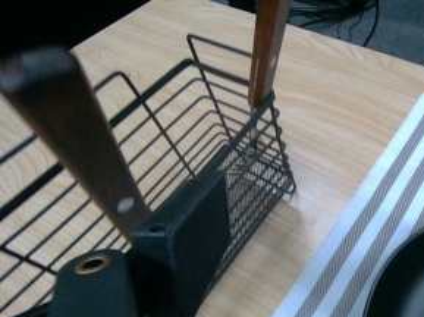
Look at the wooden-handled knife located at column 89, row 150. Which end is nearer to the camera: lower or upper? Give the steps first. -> Ends: upper column 22, row 53; lower column 142, row 230
Axis, lower to upper (right, down, forward): (-0.07, -0.57, -0.82)
Result: Upper.
